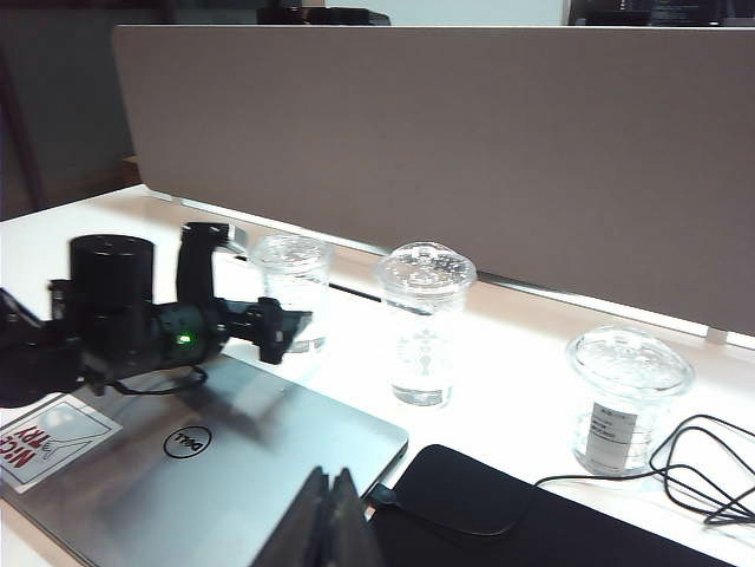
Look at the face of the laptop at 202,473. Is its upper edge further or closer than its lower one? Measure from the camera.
further
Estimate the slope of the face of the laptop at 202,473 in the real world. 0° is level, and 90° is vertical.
2°
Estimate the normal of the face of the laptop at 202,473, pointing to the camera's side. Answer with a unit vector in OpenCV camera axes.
[-0.02, -0.90, -0.44]
